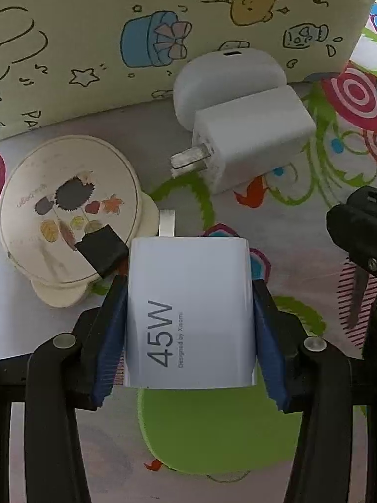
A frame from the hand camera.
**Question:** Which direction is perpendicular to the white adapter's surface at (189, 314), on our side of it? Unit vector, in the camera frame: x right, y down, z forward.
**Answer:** [-0.01, -0.31, -0.95]

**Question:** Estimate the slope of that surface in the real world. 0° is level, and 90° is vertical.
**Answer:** 12 degrees.

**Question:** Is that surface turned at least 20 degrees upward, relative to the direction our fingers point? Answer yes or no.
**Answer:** Yes.

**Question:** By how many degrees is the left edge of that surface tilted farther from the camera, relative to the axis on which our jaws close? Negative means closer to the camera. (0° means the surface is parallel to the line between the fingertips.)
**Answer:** 2

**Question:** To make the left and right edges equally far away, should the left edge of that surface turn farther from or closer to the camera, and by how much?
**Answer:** 0 degrees.

